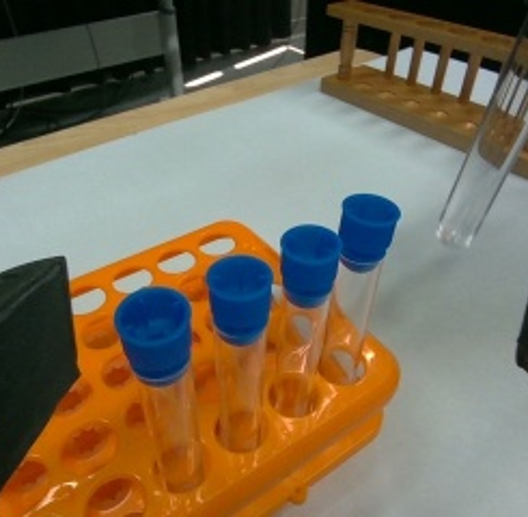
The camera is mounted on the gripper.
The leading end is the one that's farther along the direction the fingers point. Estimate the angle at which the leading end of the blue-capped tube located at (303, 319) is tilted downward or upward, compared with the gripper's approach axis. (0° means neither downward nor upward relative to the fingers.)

64° down

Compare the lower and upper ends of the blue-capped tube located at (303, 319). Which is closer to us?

Upper

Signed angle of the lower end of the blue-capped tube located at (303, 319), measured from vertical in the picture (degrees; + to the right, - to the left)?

-6

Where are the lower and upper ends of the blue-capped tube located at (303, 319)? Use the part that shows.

(292, 417) and (313, 225)

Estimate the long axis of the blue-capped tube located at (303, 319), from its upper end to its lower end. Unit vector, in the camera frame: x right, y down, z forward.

(-0.01, 0.72, 0.69)

